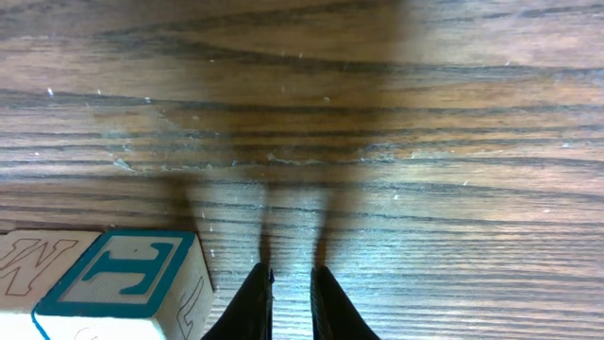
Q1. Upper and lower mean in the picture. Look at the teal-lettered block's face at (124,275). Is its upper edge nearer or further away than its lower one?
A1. Further away

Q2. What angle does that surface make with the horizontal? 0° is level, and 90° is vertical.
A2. 87 degrees

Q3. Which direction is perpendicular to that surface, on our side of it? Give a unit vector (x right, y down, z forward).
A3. [0.00, -0.84, -0.55]

